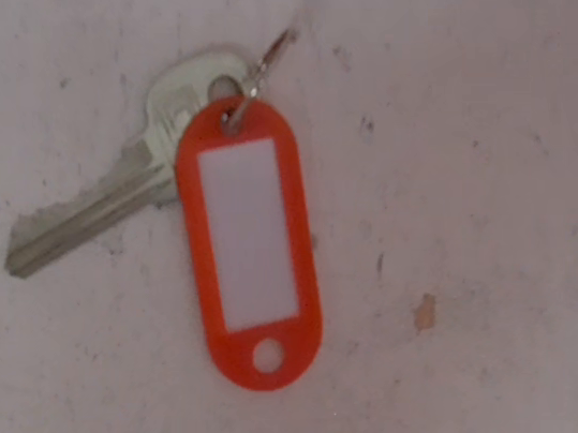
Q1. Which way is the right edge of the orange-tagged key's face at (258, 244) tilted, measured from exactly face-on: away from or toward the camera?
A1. away

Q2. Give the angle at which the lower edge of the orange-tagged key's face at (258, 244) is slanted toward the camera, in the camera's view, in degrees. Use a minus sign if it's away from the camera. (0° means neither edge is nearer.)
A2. 2

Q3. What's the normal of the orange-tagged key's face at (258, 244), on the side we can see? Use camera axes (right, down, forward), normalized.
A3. (0.27, -0.07, -0.96)

